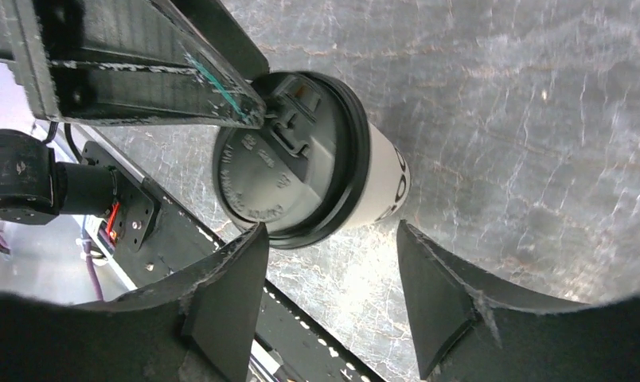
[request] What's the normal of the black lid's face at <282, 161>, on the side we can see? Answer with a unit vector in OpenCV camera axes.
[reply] (-0.53, -0.10, -0.84)
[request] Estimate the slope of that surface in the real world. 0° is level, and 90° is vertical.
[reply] 1°.
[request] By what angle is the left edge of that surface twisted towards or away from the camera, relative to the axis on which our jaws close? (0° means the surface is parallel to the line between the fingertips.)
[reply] Away from the camera by 29°.
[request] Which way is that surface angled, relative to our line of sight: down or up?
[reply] Up.
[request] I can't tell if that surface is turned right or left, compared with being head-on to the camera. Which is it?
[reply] Left.
